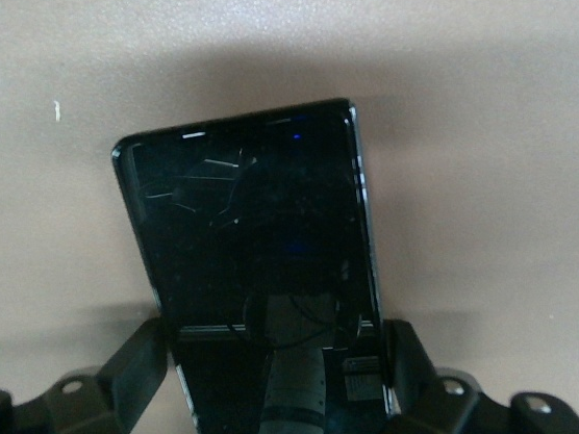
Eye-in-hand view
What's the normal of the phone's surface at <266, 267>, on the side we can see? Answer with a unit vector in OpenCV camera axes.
(-0.08, 0.35, -0.94)
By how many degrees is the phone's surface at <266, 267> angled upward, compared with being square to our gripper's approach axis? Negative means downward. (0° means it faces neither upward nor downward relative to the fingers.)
-9
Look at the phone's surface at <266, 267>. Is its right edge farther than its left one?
No.
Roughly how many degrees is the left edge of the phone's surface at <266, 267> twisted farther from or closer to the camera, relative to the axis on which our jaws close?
Farther by 2°.
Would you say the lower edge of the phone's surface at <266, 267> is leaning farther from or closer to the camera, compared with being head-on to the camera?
Farther.
